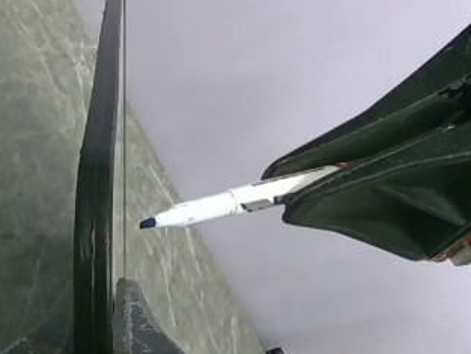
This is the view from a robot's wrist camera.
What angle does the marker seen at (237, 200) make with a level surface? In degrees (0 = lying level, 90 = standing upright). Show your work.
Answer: Ends: right (340, 170); left (140, 228)
Axis, left to right (right, down, forward): x=0.87, y=-0.24, z=0.43
Up: x=0.85, y=-0.46, z=-0.28
Result: 47°
